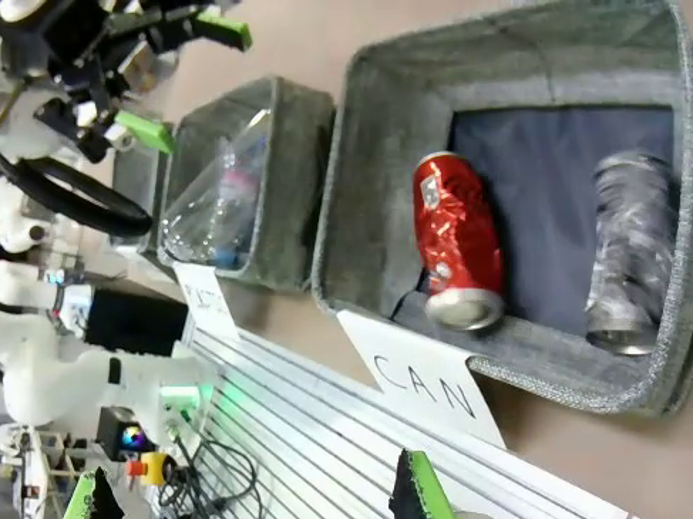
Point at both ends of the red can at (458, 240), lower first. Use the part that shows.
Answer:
(468, 330) and (443, 151)
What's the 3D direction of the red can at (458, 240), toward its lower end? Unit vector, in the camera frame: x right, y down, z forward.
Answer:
[0.03, 0.91, -0.42]
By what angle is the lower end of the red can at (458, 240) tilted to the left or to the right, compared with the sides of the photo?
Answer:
8 degrees right.
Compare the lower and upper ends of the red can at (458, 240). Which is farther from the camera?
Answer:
Upper.
